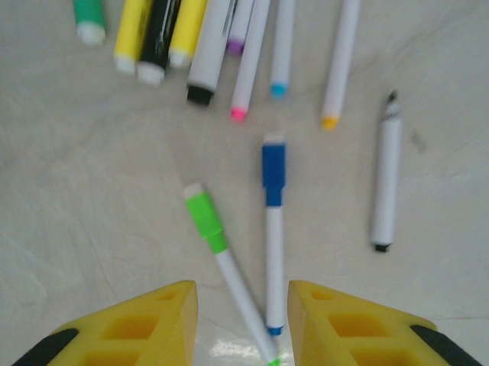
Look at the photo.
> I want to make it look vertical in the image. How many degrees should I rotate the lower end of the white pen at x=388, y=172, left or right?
turn it 5 deg right
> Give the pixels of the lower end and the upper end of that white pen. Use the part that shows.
x=380, y=252 and x=395, y=91
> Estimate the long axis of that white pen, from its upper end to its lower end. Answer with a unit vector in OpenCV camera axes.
(-0.10, 0.99, -0.02)
